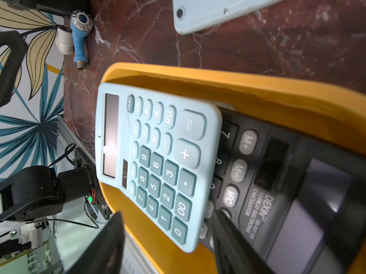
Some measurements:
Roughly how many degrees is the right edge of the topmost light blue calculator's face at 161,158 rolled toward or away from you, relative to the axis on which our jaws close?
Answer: Toward by 43 deg
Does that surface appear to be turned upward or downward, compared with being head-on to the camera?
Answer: Down
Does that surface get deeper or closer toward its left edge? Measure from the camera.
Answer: Deeper
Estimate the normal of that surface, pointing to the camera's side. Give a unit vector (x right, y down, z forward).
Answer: [-0.61, 0.14, -0.78]
